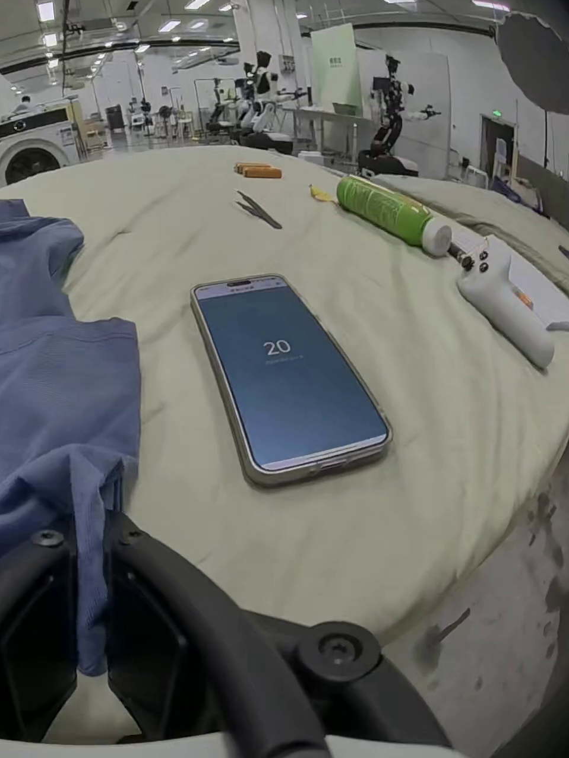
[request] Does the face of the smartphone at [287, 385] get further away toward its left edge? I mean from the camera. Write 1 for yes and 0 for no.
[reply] 0
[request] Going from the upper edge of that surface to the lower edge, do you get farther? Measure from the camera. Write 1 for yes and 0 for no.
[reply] 0
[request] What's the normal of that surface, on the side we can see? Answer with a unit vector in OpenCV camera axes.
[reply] (0.19, -0.70, -0.69)
